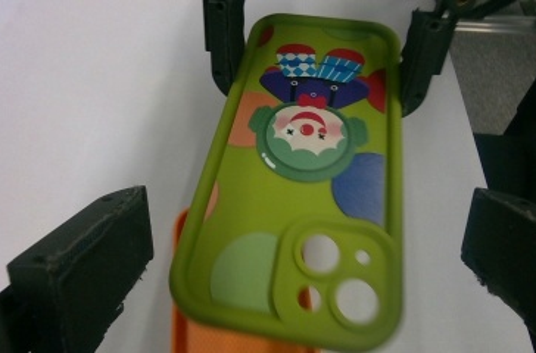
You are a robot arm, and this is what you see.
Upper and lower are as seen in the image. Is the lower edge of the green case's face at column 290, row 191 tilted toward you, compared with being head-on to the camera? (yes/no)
yes

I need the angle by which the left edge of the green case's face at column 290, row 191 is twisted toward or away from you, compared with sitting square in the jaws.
away from me by 1°

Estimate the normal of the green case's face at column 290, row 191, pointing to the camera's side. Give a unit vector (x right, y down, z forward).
[-0.05, -0.48, -0.87]

